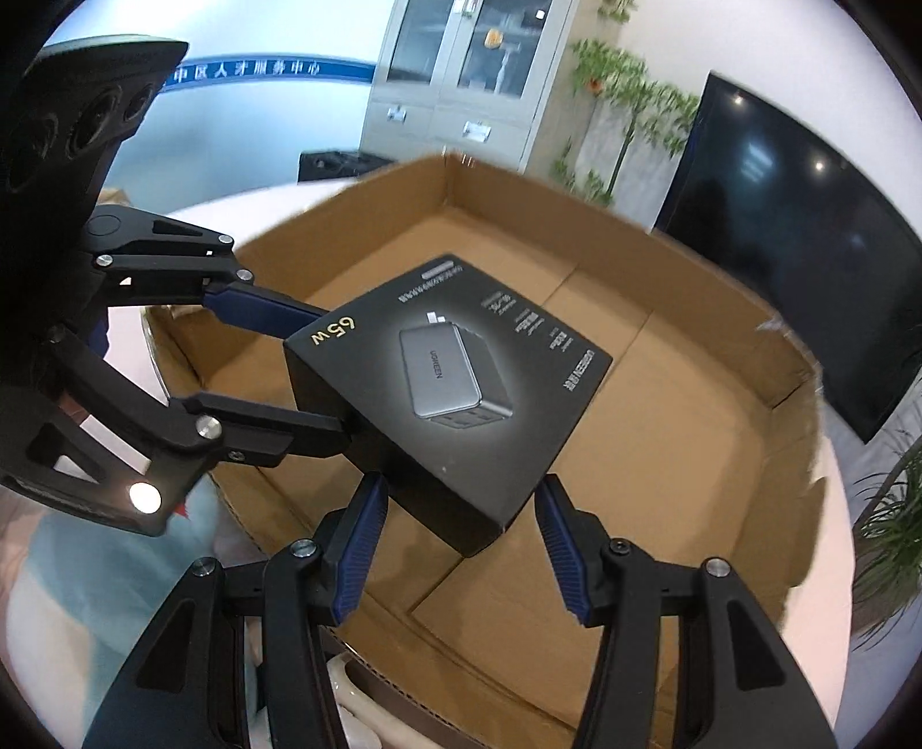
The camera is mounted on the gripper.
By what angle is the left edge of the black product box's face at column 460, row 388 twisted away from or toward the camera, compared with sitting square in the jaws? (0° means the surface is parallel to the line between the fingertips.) toward by 10 degrees
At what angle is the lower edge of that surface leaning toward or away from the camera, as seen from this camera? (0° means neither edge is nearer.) toward by 36 degrees
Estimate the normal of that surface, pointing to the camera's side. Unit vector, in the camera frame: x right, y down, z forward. x=0.18, y=-0.61, z=-0.77
